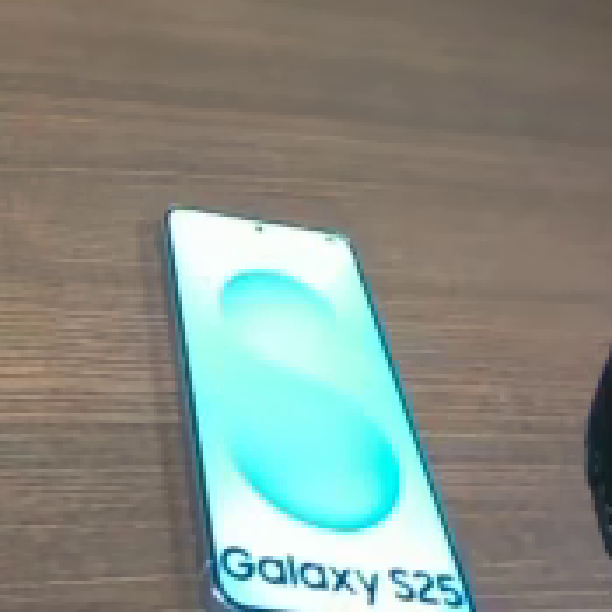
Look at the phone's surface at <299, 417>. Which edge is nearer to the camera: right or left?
left
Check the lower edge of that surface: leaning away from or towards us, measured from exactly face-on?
towards
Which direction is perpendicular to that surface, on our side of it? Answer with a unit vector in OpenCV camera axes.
x=0.34, y=-0.69, z=-0.64
